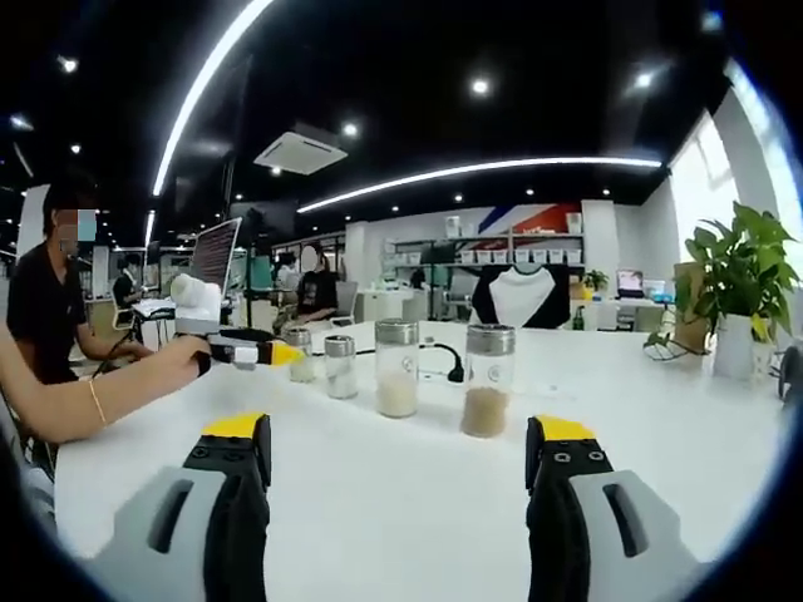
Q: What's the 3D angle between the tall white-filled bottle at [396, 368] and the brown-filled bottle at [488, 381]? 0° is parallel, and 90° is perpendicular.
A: 3 degrees
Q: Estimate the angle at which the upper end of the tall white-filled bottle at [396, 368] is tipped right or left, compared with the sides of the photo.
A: 3 degrees left
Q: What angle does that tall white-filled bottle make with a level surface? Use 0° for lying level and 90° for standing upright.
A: 88 degrees
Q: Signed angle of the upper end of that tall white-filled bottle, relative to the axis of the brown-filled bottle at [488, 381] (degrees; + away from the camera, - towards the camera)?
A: 0
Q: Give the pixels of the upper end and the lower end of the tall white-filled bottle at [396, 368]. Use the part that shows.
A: [393, 318] and [398, 418]
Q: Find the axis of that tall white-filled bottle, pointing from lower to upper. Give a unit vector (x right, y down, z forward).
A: x=-0.04, y=-1.00, z=-0.06
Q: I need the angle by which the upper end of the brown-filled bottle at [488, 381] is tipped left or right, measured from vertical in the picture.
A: 6 degrees right
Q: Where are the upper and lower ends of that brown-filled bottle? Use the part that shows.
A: [492, 324] and [480, 437]
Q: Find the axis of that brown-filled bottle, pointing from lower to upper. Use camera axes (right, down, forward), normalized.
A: x=0.01, y=-1.00, z=-0.06
